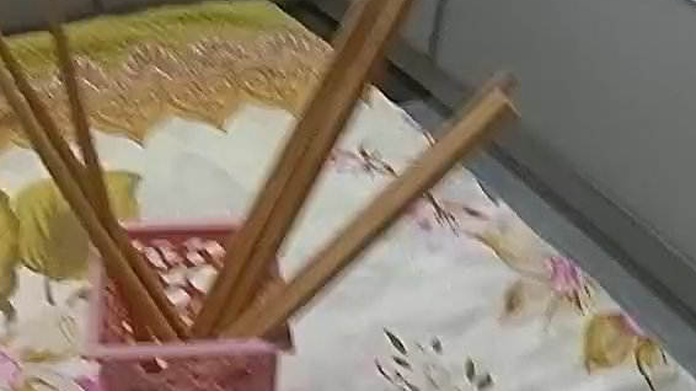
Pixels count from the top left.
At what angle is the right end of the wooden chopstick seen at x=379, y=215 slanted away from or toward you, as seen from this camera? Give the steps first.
Ends: right x=517, y=86; left x=239, y=343
Axis, left to right (right, down, forward): (0.62, -0.61, -0.50)
Result: 31° toward me
